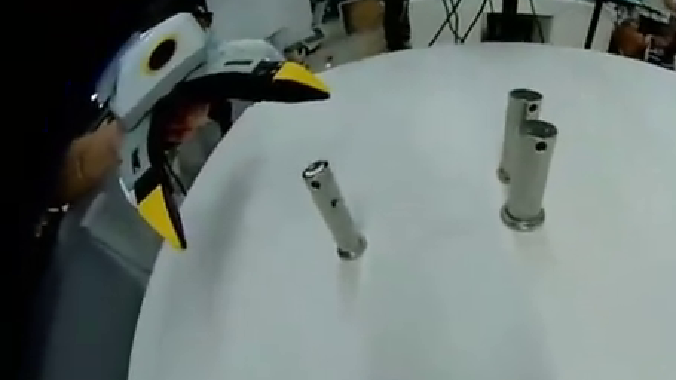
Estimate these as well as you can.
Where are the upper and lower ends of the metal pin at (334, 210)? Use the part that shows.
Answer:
(312, 163) and (357, 257)
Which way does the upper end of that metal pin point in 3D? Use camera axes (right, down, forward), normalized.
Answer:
[-0.35, -0.75, -0.57]
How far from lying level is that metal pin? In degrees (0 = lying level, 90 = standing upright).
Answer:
89°
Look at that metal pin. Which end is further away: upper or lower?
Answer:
the lower end
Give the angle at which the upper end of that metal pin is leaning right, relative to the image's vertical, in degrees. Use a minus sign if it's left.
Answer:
-26
